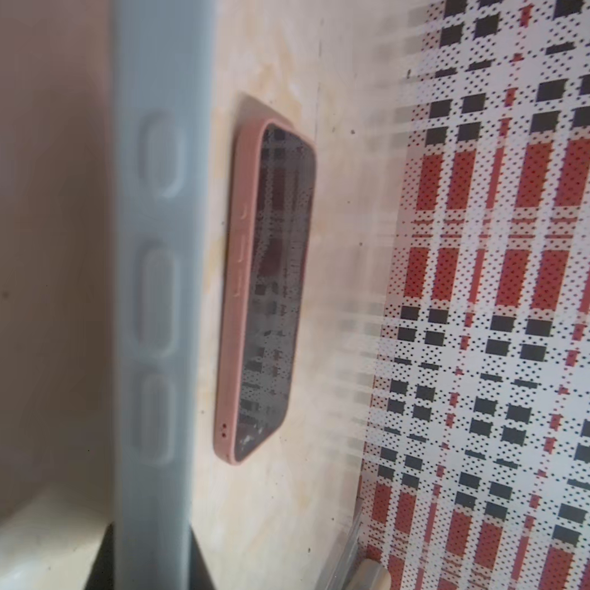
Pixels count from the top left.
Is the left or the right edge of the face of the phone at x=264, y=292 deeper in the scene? The right edge.
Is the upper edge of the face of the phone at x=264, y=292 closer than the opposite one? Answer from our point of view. Yes.
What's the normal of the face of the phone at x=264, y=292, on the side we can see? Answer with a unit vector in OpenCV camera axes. (0.93, 0.14, -0.34)
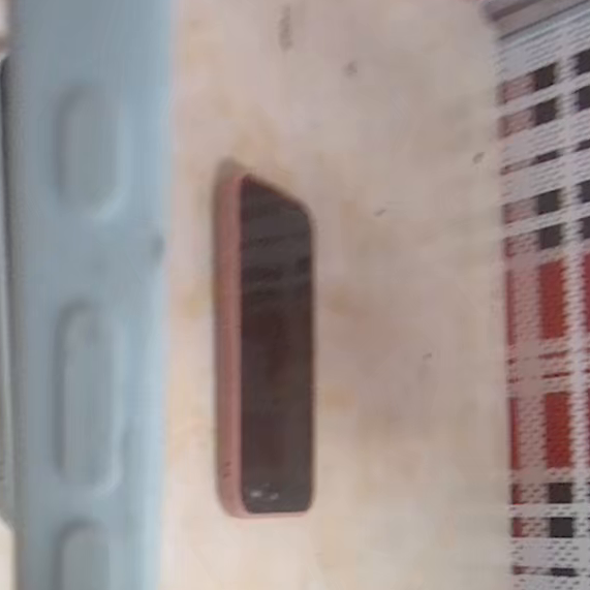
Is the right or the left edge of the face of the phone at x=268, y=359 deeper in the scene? The right edge.
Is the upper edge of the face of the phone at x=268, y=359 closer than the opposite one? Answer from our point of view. No.
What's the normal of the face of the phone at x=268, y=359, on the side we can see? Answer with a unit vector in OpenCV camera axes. (0.86, -0.16, -0.48)
